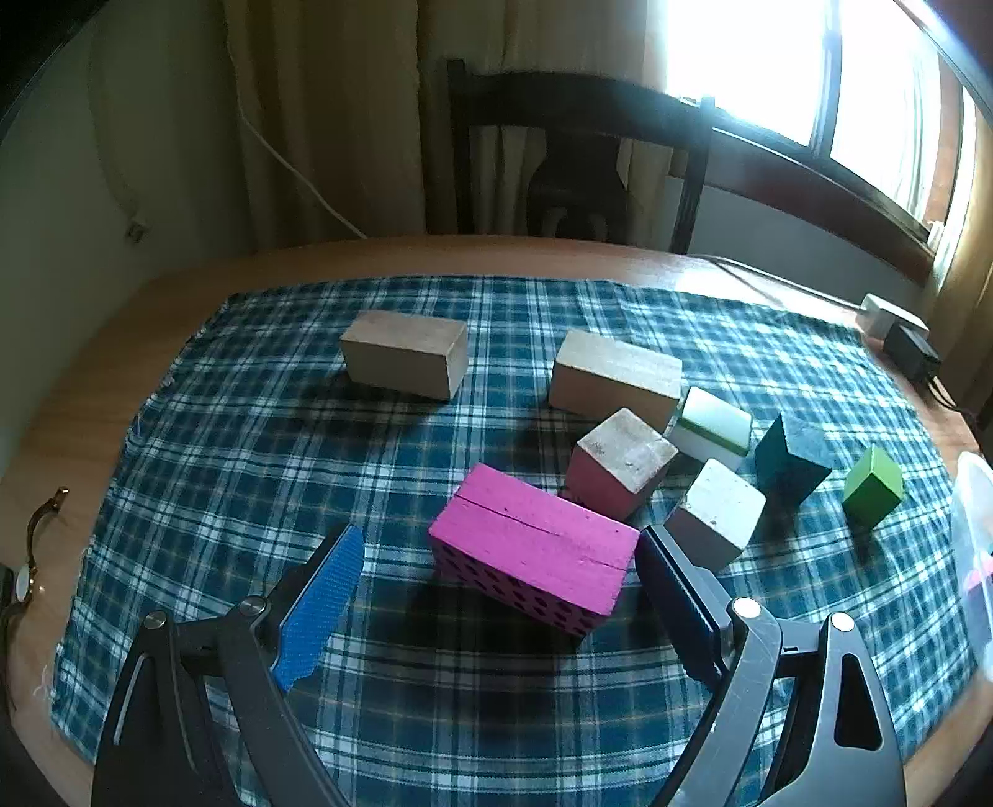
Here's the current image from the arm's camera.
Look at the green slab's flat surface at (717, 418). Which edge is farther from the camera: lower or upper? The upper edge.
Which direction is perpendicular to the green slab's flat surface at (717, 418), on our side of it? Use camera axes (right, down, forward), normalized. x=0.00, y=-0.68, z=-0.74
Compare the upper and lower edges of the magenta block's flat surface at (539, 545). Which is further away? The upper edge.
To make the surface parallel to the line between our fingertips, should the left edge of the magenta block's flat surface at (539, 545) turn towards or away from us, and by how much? Turn it towards us by 1 degree.
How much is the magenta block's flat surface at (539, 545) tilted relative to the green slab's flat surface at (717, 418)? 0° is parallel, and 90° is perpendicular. 1 degree.
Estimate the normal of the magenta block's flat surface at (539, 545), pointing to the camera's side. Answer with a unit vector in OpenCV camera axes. x=-0.01, y=-0.68, z=-0.73
